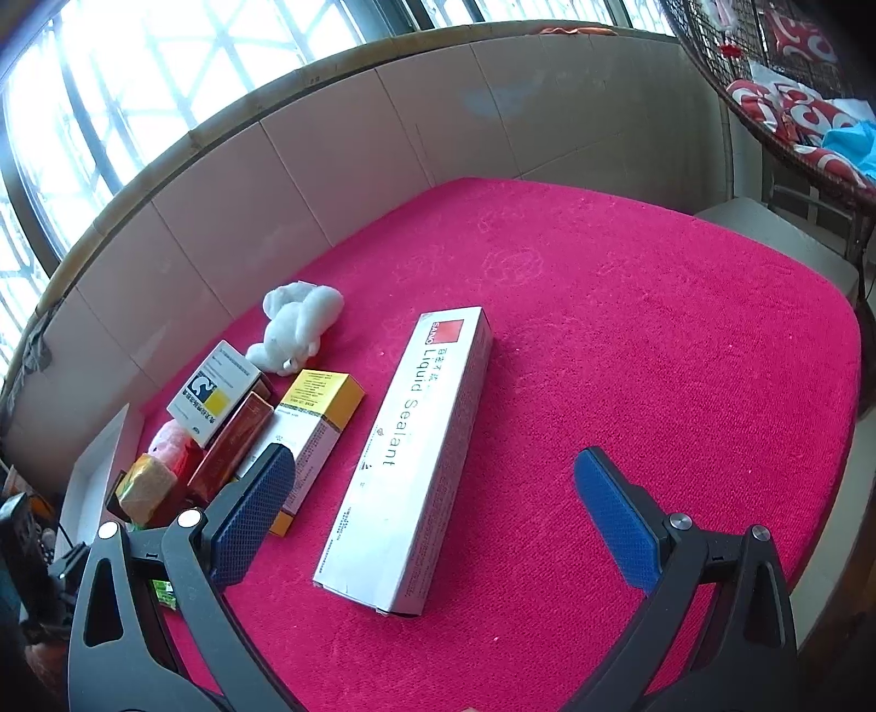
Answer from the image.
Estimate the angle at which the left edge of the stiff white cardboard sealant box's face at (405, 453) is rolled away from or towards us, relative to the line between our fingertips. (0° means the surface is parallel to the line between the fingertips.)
away from us by 21 deg

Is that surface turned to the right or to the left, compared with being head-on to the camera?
to the left

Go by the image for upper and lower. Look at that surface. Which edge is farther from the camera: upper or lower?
the upper edge

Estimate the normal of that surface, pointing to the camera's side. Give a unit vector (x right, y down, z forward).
(-0.34, -0.65, -0.68)

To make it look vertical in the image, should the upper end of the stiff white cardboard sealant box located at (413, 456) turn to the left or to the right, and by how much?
turn it to the left by 18 deg

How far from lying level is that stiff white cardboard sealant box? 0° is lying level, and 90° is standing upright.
1 deg

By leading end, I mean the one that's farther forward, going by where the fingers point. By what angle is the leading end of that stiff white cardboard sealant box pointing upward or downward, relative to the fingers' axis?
upward by 38 deg

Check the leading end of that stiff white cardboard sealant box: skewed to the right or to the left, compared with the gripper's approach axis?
to the right

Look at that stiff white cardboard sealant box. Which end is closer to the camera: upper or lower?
the lower end

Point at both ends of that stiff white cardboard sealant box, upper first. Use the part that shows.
(464, 301) and (362, 607)

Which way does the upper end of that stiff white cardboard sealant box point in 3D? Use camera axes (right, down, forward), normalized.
(0.26, -0.76, 0.59)

